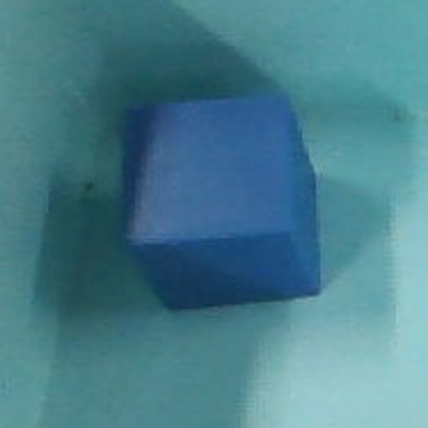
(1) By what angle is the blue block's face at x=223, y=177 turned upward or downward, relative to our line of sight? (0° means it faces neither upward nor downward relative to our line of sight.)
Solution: Up by 30°
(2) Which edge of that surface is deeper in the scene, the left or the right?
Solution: Left
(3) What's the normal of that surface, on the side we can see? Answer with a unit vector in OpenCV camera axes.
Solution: (-0.21, -0.46, -0.86)
